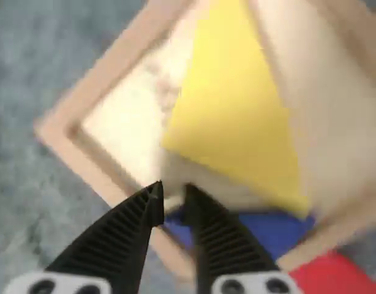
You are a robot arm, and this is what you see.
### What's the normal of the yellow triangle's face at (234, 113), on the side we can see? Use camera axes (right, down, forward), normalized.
x=0.01, y=0.32, z=-0.95

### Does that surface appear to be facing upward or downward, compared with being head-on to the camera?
Downward.

